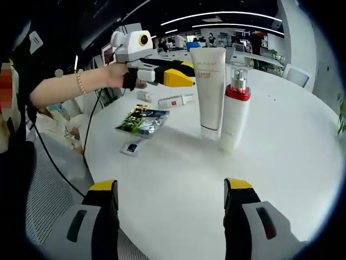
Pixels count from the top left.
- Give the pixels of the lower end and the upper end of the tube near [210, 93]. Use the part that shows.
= [211, 139] and [206, 47]
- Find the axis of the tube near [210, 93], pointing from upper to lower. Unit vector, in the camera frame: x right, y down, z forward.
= [0.18, 0.78, 0.59]
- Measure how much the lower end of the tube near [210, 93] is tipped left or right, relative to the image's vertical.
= right by 3°
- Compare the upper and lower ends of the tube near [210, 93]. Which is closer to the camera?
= upper
